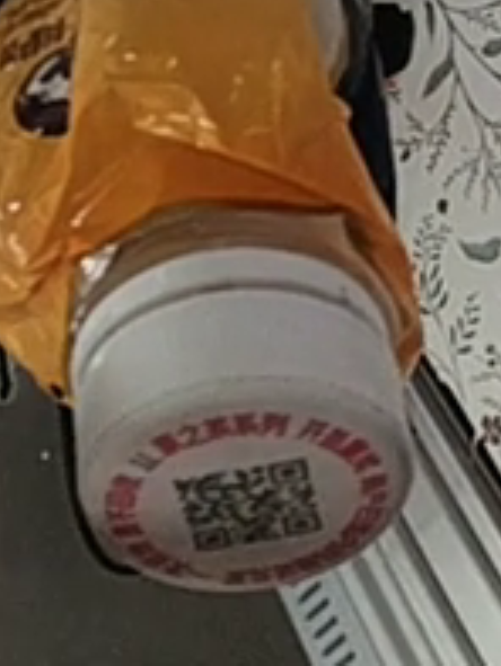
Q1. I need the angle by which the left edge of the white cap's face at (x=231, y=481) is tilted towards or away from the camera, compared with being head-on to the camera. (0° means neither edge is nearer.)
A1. 3 deg towards the camera

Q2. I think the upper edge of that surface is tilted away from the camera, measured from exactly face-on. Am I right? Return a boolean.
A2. False

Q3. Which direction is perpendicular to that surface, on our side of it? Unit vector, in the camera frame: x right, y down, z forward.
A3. x=0.05, y=0.66, z=-0.75

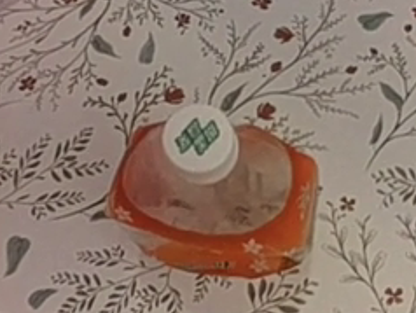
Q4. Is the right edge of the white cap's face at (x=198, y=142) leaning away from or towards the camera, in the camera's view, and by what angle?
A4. 4 deg towards the camera

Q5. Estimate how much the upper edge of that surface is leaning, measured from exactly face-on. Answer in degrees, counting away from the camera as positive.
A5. 15

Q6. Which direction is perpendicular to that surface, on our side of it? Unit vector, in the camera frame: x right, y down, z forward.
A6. x=-0.05, y=-0.24, z=-0.97

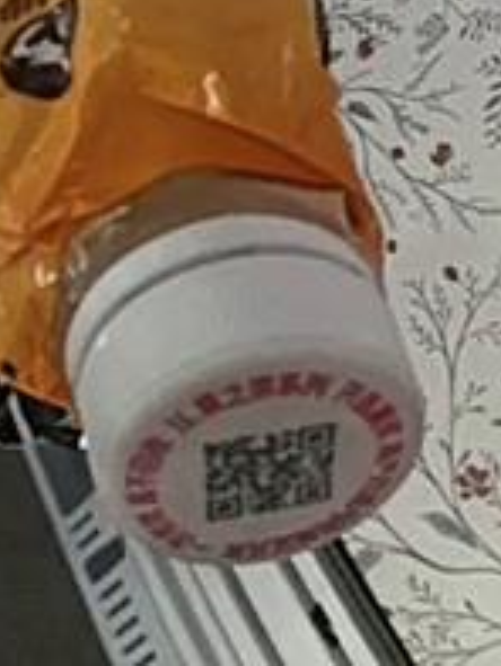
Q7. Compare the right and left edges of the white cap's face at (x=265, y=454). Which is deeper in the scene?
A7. The right edge

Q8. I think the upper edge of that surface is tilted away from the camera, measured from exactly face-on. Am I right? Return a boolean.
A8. False

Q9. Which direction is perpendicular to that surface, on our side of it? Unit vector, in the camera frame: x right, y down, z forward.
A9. x=0.20, y=0.65, z=-0.73

